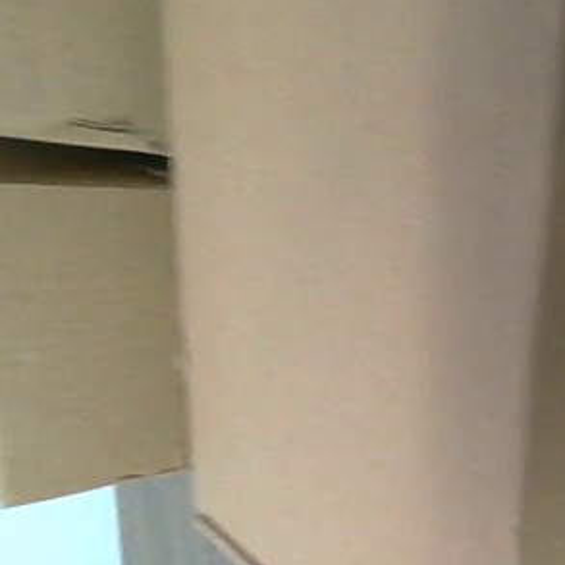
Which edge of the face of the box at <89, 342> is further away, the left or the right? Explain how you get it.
Normal (right, down, forward): [0.45, 0.26, -0.85]
Result: right

